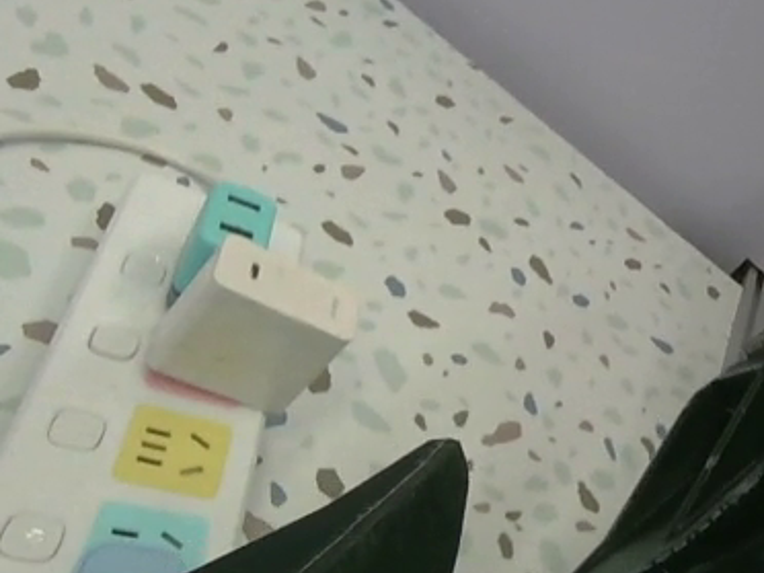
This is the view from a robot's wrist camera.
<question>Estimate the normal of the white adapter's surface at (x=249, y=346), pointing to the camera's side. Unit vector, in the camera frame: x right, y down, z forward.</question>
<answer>[-0.08, 0.68, -0.73]</answer>
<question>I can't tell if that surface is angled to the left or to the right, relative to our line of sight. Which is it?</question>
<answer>Left</answer>
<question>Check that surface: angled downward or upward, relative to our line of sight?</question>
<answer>Down</answer>
